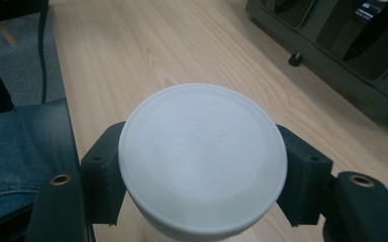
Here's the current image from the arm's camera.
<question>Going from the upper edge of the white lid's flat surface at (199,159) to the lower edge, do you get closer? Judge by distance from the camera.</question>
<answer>yes</answer>
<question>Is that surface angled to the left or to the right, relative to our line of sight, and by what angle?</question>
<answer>5° right</answer>
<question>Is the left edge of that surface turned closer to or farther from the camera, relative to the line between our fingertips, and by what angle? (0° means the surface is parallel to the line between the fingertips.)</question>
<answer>1° farther</answer>
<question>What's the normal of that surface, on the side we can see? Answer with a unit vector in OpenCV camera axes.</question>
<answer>[0.06, -0.59, -0.81]</answer>
